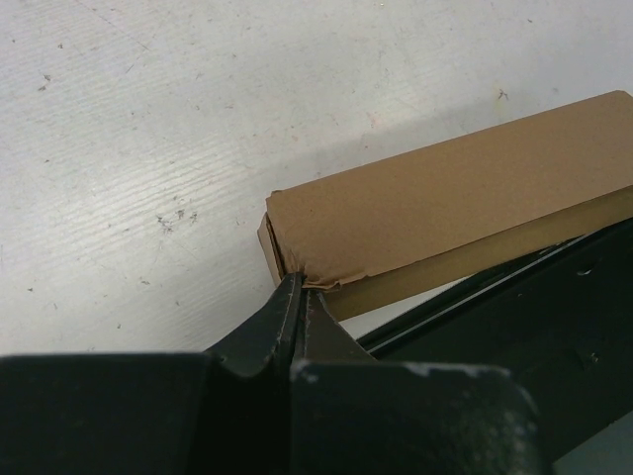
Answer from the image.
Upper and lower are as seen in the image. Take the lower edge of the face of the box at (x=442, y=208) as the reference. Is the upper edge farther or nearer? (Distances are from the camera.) Farther
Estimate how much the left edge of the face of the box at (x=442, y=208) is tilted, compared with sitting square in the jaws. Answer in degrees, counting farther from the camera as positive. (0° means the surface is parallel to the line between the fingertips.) -2
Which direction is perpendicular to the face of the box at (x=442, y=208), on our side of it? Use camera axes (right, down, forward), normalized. [0.03, -0.43, -0.90]
